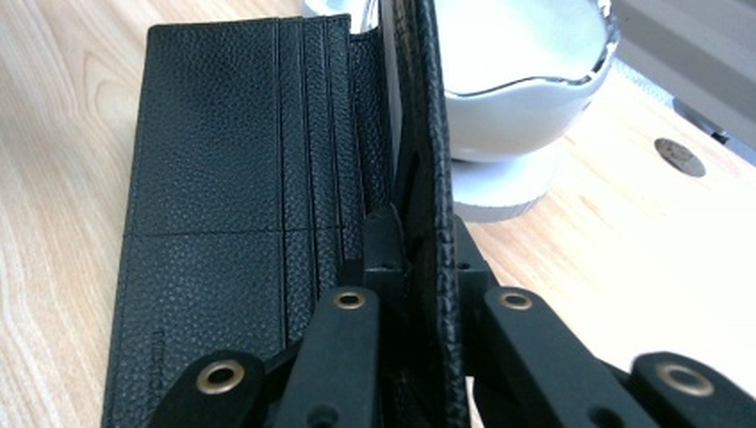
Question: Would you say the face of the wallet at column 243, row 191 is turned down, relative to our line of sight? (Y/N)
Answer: N

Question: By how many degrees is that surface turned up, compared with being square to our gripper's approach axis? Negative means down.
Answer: 36

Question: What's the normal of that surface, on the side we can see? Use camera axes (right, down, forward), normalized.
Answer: (0.07, -0.31, -0.95)

